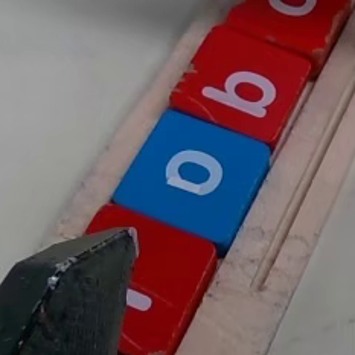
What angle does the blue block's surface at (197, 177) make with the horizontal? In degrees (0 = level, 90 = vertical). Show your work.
Normal (right, down, forward): x=-0.06, y=-0.49, z=-0.87
Up: x=-0.10, y=-0.50, z=-0.86
Result: 3 deg.
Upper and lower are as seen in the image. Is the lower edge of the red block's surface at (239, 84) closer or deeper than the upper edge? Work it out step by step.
Normal (right, down, forward): x=-0.05, y=-0.46, z=-0.89
Result: Closer.
